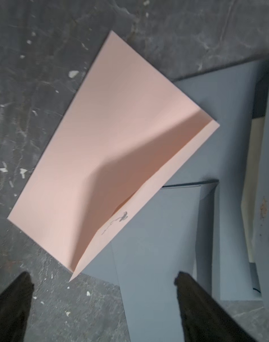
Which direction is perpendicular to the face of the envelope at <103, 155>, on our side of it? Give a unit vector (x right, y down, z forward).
x=-0.07, y=0.32, z=-0.94
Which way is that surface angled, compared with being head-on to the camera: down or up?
Down
